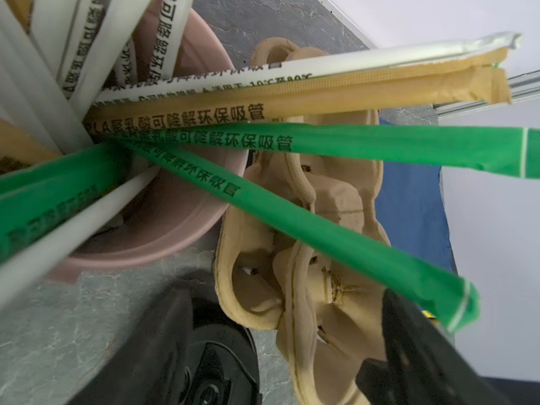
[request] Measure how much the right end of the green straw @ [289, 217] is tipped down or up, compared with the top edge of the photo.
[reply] Down by 27 degrees
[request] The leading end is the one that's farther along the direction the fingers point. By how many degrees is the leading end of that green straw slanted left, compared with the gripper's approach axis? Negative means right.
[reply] 55
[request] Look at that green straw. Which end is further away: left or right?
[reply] Left
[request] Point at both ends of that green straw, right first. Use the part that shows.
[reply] [478, 313] and [129, 135]
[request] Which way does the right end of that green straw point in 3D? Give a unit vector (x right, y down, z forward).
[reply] x=0.81, y=0.37, z=-0.45
